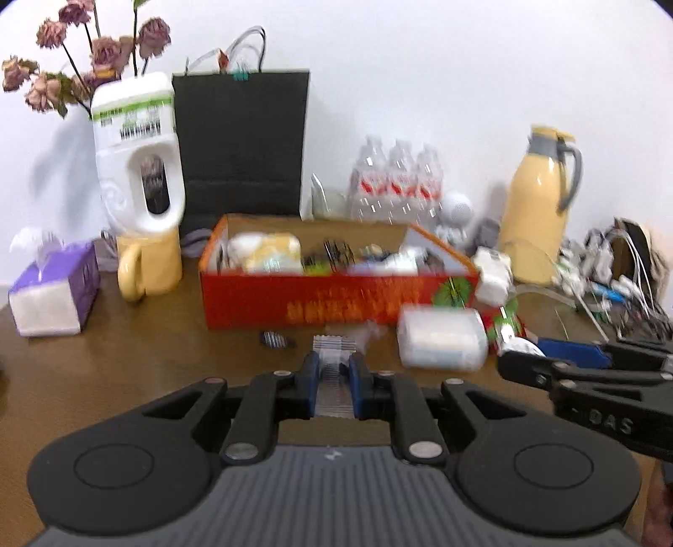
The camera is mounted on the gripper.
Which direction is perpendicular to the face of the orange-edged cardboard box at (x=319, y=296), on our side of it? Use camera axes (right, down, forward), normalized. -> (0.22, 0.44, -0.87)
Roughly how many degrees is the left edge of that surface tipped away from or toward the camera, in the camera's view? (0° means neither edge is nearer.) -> toward the camera by 11 degrees
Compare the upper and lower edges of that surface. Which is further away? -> the lower edge
